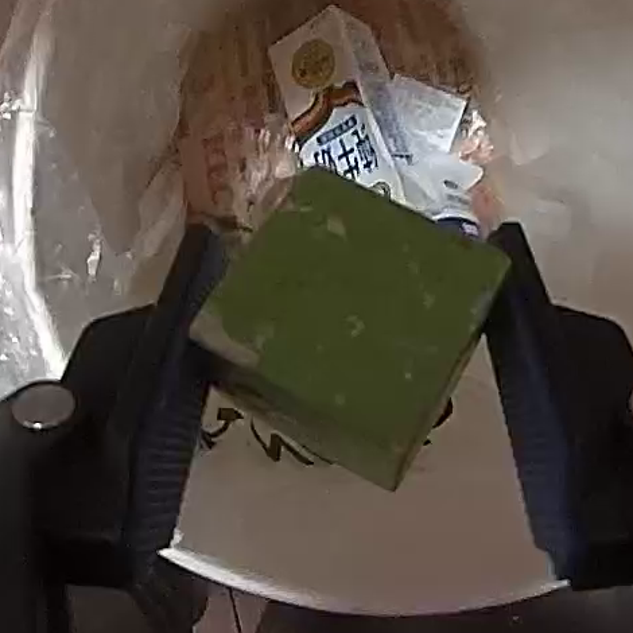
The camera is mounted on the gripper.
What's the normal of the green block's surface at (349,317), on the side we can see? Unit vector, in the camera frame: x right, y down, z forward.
x=-0.01, y=-0.34, z=-0.94
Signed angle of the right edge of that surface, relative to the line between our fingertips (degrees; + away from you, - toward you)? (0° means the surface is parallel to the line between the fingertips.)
1
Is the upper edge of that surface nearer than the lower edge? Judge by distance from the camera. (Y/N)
N
